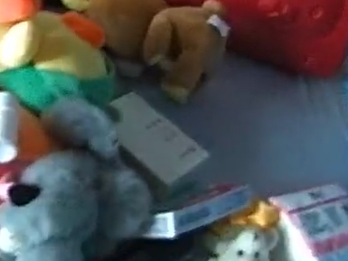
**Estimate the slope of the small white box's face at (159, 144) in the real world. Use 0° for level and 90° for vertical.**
1 deg

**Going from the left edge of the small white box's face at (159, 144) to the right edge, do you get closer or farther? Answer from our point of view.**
farther

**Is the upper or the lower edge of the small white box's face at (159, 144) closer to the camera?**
the lower edge

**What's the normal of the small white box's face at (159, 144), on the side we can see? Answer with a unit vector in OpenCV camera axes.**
[0.35, -0.73, -0.59]

